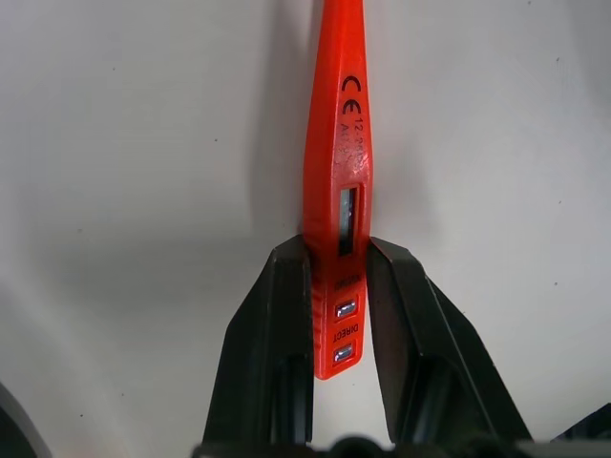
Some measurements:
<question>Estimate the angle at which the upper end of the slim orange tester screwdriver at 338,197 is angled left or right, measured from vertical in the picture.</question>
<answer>1° right</answer>
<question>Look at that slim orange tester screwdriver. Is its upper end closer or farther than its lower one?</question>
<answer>closer</answer>
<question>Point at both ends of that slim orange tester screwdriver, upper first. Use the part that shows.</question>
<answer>342,0 and 333,379</answer>
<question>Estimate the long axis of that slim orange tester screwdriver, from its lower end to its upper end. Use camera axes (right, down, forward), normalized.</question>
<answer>x=-0.01, y=-0.94, z=-0.35</answer>
